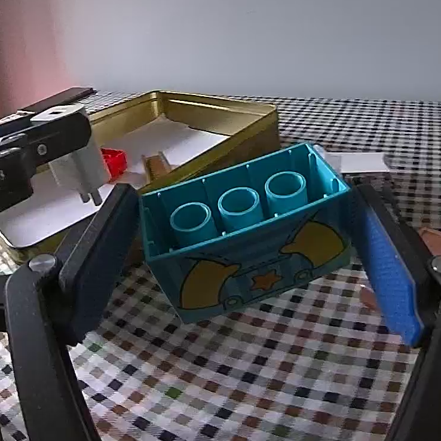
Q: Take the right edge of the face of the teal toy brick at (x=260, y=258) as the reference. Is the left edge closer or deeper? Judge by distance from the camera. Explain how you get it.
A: Normal (right, down, forward): x=0.22, y=0.64, z=-0.74
Result: closer
